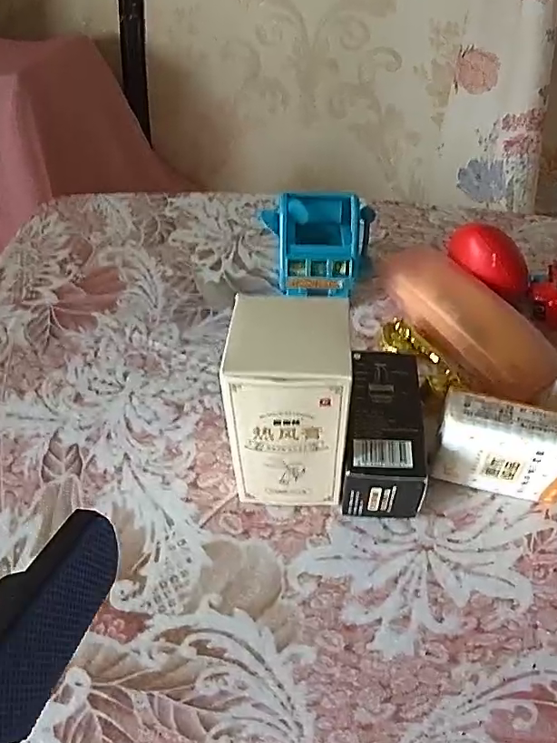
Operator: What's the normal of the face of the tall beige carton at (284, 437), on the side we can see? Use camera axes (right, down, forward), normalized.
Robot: [-0.05, 0.71, -0.70]
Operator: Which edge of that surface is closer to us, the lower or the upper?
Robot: upper
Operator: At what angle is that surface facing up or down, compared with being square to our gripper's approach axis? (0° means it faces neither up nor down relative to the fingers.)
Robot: 29° down
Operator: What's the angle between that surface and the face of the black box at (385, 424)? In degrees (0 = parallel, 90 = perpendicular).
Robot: 90°
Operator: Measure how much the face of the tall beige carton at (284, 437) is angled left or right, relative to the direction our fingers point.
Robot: 2° right
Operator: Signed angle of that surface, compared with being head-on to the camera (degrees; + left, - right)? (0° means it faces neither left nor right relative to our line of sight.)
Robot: 3
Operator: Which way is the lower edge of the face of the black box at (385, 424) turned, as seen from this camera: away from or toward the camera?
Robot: toward
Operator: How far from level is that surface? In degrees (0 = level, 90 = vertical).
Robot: 0°
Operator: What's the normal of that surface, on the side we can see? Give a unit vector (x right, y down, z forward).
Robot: [-0.02, -0.70, -0.72]
